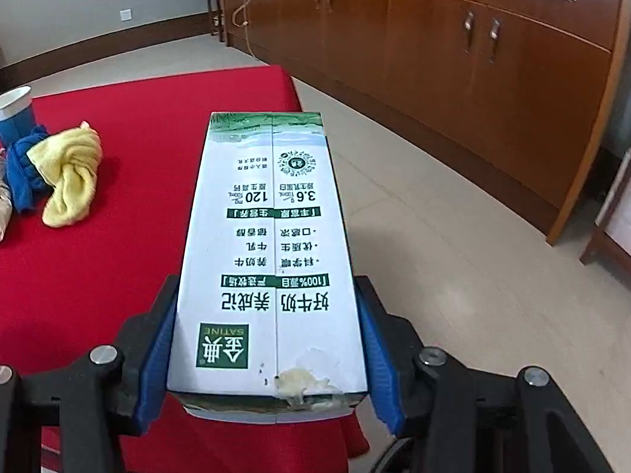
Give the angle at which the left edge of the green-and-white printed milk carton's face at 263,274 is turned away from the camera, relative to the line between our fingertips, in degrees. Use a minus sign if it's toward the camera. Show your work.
Normal (right, down, forward): x=0.08, y=-0.61, z=-0.79
Line between the fingertips: x=0.99, y=-0.01, z=0.14
Result: 1
